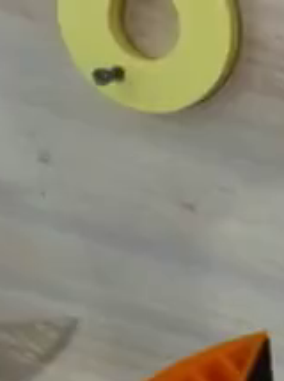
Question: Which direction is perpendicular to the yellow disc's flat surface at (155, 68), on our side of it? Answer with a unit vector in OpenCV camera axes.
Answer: (-0.39, 0.24, -0.89)

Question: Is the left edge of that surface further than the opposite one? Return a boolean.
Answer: true

